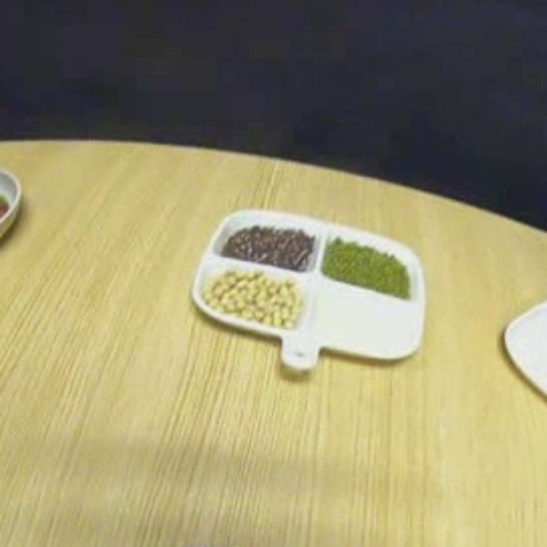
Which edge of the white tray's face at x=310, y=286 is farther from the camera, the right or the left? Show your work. Normal (right, down, forward): x=0.15, y=-0.75, z=-0.64
Result: The right edge
